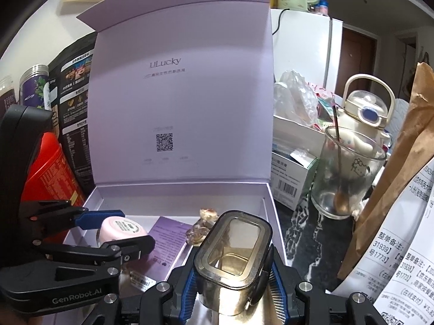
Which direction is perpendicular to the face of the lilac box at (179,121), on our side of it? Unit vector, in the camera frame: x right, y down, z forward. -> [-0.08, 0.20, -0.98]
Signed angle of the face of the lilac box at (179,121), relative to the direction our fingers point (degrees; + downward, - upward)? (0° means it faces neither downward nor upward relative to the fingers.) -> 9
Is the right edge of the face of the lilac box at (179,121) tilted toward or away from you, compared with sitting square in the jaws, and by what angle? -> 0 deg
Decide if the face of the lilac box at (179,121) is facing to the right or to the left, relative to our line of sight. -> left
